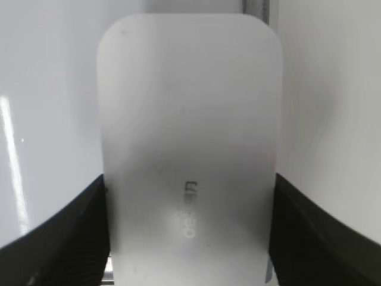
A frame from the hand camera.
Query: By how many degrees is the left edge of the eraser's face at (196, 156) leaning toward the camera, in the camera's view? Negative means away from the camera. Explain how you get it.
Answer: Normal (right, down, forward): x=0.01, y=0.21, z=-0.98
Result: 1
